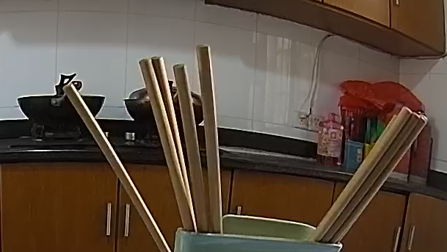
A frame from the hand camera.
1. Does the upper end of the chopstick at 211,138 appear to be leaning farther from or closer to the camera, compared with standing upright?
closer
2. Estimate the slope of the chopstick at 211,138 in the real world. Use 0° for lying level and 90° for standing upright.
64°
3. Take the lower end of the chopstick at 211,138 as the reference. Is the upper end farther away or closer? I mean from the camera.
closer
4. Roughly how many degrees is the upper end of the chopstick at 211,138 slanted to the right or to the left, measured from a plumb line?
8° left
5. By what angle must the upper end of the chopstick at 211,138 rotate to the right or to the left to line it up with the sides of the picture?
turn it 4° right
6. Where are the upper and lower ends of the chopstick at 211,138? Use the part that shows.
203,45 and 216,232
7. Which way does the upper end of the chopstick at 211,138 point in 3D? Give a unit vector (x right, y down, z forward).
[-0.03, -0.92, -0.40]
